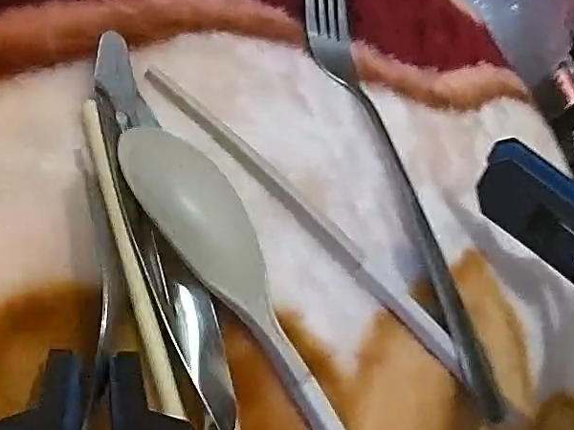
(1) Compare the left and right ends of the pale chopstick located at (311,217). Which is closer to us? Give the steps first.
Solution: Ends: right (464,374); left (147,69)
Axis, left to right (right, down, forward): x=0.72, y=0.67, z=0.19
Result: left
